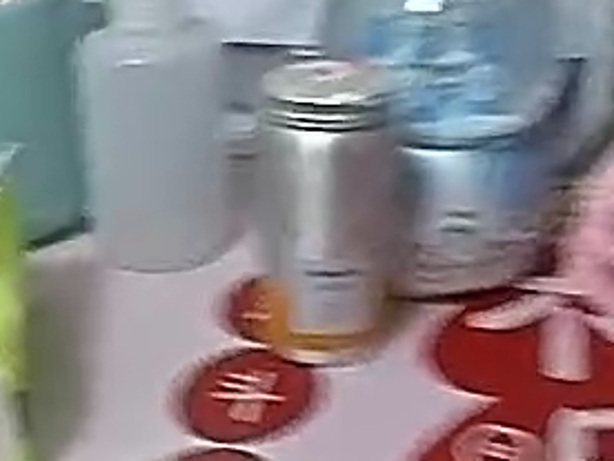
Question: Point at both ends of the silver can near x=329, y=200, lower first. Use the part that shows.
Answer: x=337, y=353 and x=322, y=48

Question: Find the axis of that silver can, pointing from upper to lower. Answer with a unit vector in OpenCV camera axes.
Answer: (0.07, 0.94, 0.33)

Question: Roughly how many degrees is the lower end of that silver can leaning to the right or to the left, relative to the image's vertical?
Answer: 3° to the right.

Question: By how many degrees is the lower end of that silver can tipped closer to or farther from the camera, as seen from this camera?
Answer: 18° farther from the camera.

